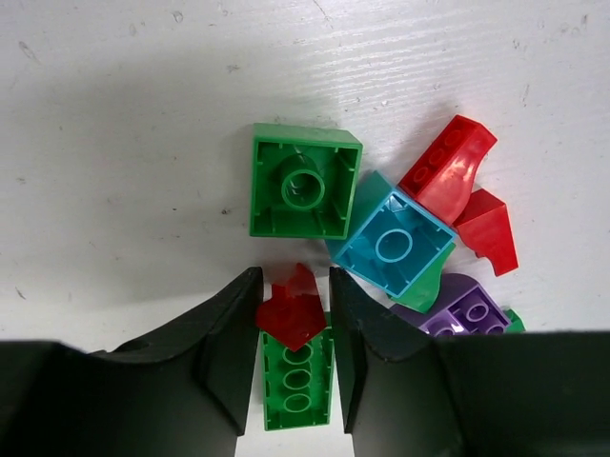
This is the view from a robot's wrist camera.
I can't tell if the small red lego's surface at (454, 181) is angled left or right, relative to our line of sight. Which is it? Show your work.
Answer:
Normal (right, down, forward): x=0.18, y=0.41, z=-0.90
Result: right
